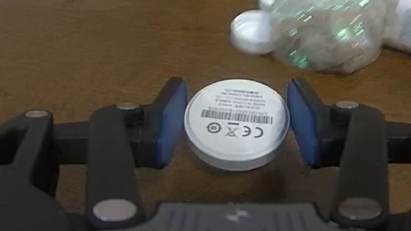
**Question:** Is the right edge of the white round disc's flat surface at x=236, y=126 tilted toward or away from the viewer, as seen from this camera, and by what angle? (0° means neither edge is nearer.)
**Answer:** 0 degrees

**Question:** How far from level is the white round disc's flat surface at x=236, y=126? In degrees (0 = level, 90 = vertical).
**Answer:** 19 degrees

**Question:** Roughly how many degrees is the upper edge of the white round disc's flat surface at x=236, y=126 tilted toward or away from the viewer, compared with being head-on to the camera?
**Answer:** 22 degrees away

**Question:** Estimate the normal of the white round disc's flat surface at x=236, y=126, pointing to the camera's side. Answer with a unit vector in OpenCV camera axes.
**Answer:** x=-0.06, y=-0.39, z=-0.92

